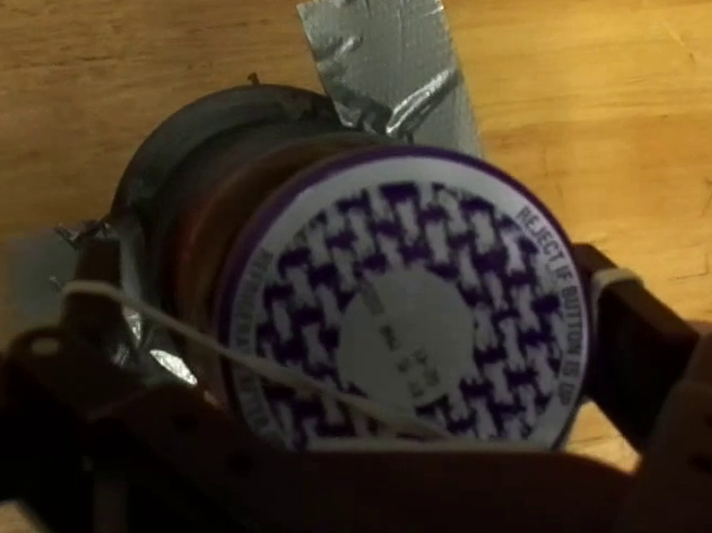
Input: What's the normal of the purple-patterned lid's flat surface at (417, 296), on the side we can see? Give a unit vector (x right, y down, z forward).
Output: x=0.26, y=0.11, z=-0.96
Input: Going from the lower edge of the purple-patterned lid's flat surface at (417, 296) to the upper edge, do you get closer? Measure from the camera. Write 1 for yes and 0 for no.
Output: 1
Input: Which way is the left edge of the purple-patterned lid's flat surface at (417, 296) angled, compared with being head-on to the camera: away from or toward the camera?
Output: toward the camera
